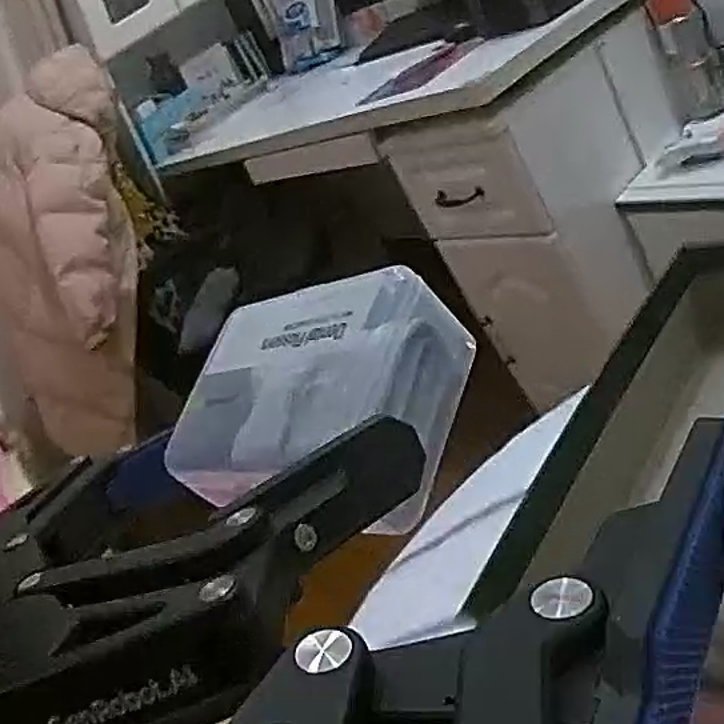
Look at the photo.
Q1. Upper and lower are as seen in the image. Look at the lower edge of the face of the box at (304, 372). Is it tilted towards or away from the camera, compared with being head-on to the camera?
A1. towards

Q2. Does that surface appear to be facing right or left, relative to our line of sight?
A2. left

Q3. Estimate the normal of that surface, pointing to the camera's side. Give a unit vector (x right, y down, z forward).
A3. x=-0.68, y=-0.47, z=-0.56

